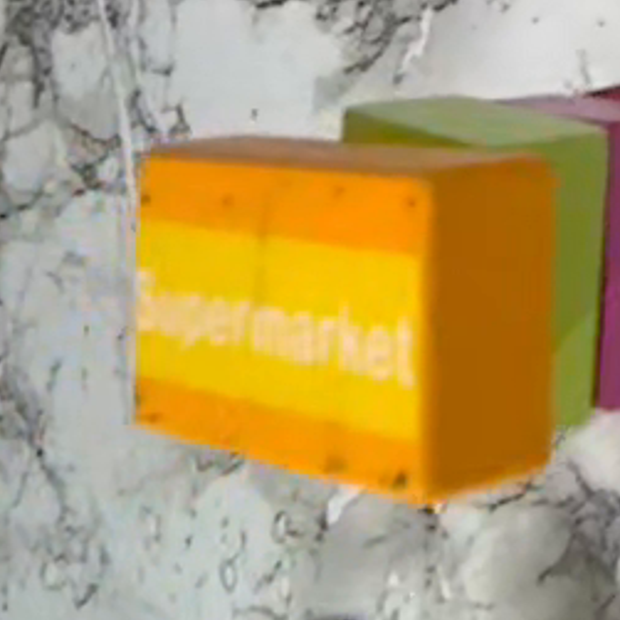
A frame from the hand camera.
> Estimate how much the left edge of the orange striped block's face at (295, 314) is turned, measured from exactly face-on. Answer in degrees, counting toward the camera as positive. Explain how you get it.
Normal (right, down, forward): [-0.89, 0.11, -0.45]
Result: -63
